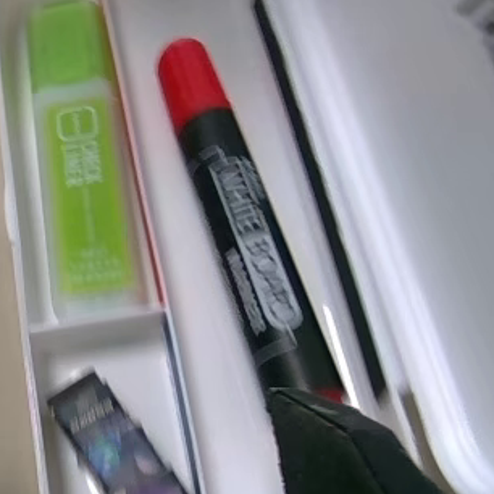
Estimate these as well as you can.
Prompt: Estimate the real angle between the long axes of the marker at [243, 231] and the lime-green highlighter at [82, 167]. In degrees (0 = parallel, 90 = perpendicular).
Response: 7 deg

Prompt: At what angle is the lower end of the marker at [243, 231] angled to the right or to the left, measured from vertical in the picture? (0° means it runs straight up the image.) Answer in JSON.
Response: {"direction": "right", "degrees": 20}

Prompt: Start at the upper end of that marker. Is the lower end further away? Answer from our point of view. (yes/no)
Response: No

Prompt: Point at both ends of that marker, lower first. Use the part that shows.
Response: [307, 411] and [176, 41]

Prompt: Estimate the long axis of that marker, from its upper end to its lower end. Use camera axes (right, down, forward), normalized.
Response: (0.30, 0.82, -0.49)

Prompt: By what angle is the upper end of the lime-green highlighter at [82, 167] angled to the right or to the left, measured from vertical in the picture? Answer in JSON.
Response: {"direction": "left", "degrees": 6}

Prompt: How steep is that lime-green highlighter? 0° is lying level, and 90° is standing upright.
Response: 1 deg

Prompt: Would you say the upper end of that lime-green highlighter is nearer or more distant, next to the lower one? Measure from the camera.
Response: More distant

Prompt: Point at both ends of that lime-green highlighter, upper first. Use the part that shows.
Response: [65, 0] and [97, 313]

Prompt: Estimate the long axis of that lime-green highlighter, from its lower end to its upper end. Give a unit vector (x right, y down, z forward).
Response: (-0.19, -0.85, 0.48)

